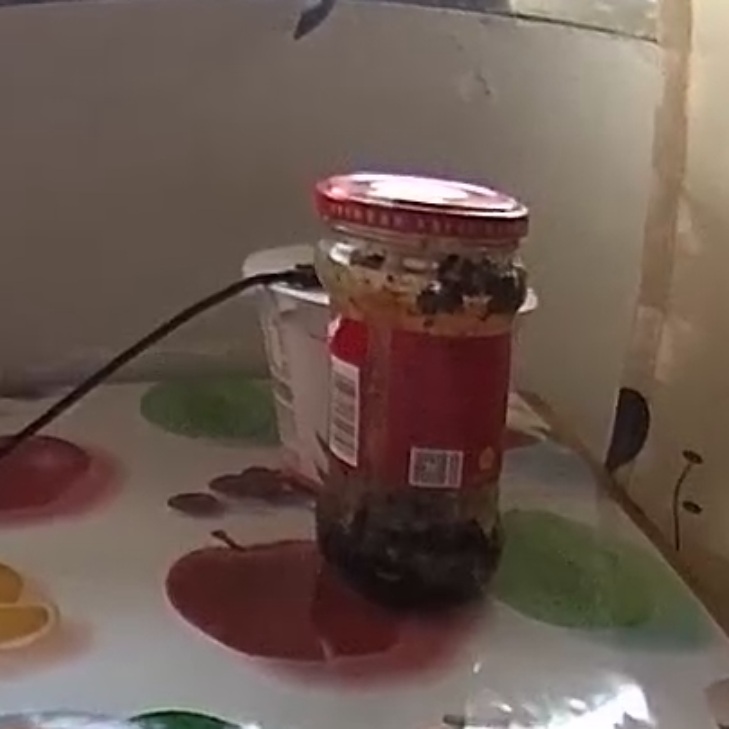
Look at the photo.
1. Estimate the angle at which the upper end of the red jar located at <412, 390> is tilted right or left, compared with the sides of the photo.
Right by 1°
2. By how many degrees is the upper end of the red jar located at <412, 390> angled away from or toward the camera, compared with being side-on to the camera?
Toward by 18°
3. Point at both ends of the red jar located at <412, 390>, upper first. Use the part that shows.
<410, 175> and <401, 607>
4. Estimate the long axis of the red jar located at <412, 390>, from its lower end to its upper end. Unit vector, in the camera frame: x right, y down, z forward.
x=0.03, y=-0.96, z=-0.29
